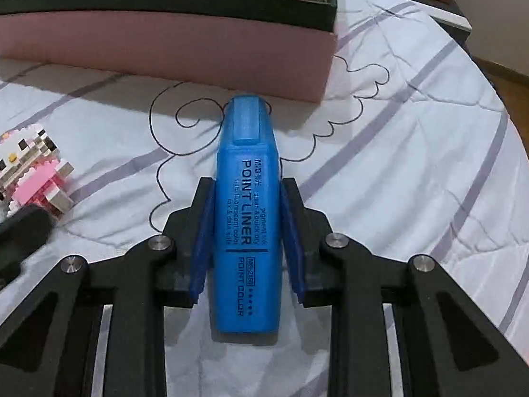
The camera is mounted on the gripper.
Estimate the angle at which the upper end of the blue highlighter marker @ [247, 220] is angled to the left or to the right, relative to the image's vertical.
0 degrees.
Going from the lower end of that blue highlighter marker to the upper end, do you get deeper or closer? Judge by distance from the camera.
Deeper.
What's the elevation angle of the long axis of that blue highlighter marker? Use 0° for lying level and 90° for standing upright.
8 degrees.
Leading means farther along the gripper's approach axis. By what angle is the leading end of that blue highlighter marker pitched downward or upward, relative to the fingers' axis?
43 degrees up.
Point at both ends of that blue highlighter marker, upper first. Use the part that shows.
[246, 95] and [247, 342]
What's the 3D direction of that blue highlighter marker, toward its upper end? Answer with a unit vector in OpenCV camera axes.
(-0.03, -0.96, 0.27)
